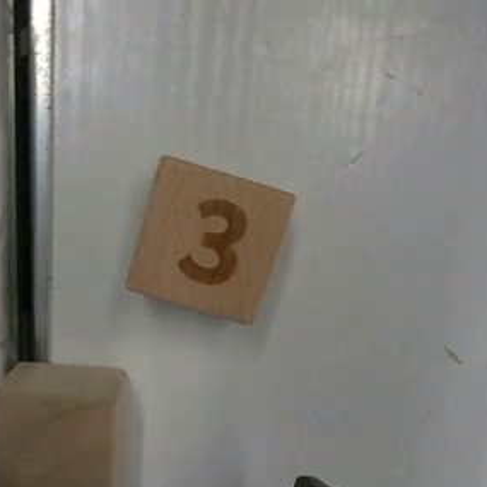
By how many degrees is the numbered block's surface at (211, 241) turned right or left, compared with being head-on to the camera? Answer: 2° right.
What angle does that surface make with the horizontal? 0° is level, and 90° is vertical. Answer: 1°.
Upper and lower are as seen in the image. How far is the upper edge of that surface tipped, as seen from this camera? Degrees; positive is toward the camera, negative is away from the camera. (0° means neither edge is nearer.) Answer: 5
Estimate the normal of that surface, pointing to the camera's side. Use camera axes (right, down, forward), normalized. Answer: [0.09, 0.08, -0.99]
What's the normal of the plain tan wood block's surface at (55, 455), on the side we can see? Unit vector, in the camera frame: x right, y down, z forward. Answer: [0.16, 0.10, -0.98]
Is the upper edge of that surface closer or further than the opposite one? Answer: Closer.
